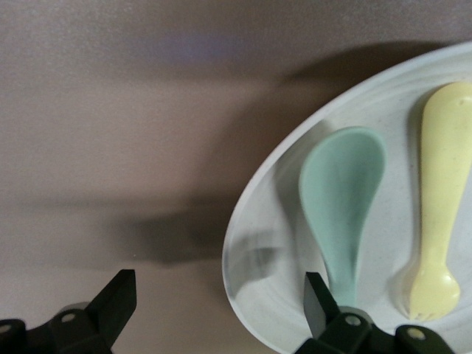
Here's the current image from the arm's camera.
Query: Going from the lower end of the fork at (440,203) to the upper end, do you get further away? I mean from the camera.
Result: No
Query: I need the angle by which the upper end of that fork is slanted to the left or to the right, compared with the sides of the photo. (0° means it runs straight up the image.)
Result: Right by 4°
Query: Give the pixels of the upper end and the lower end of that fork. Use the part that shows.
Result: (448,83) and (431,325)
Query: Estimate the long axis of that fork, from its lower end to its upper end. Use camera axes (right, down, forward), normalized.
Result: (-0.27, -0.85, -0.45)
